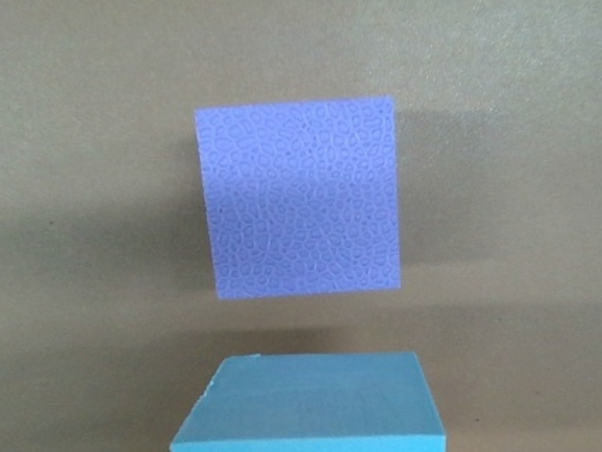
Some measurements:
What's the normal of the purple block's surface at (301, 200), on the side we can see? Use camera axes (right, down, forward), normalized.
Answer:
[-0.08, 0.16, -0.98]
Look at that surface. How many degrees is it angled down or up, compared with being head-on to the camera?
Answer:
down by 6 degrees
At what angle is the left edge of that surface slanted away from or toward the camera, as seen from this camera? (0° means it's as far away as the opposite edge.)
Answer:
away by 5 degrees
